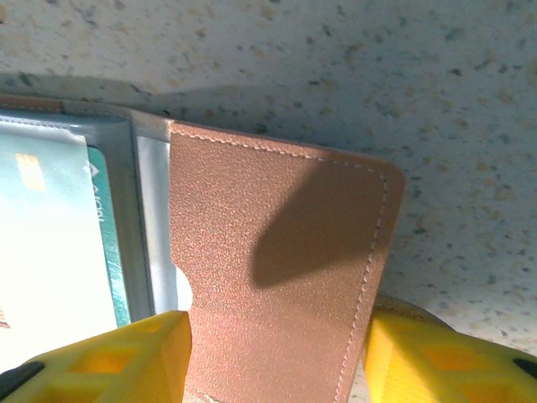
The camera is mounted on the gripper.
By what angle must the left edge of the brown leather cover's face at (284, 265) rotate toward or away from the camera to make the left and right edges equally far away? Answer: Turn it 18 degrees toward the camera.
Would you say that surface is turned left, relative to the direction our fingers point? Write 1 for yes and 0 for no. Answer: 1
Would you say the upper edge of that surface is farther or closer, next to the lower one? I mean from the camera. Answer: Closer.
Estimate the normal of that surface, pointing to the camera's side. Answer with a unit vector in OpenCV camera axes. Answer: (-0.32, 0.31, -0.89)
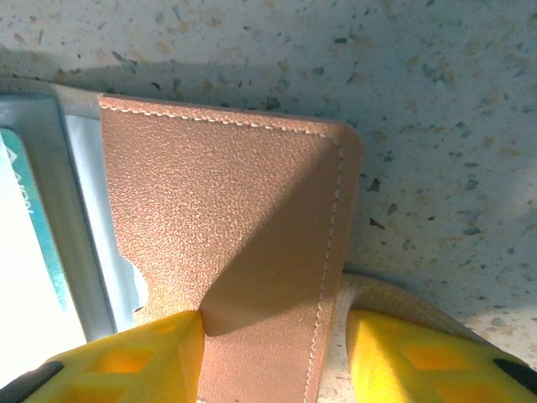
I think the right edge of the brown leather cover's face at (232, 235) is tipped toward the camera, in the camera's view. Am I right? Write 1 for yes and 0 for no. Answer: 1
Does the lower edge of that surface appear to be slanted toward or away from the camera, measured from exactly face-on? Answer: Away from the camera.
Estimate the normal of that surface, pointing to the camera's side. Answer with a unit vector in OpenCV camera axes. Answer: (-0.25, 0.40, -0.88)
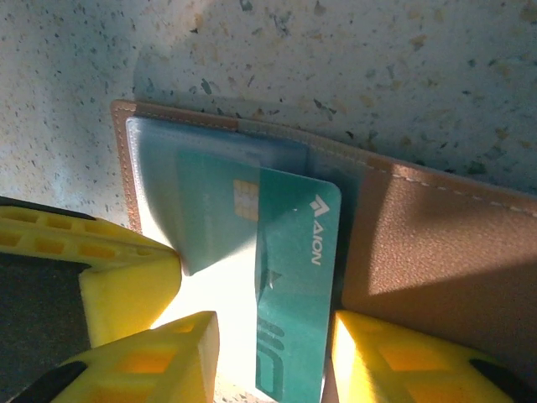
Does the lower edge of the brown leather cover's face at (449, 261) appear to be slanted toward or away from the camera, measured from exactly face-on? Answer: Away from the camera.
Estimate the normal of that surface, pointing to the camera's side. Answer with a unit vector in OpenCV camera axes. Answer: (-0.54, 0.28, -0.79)
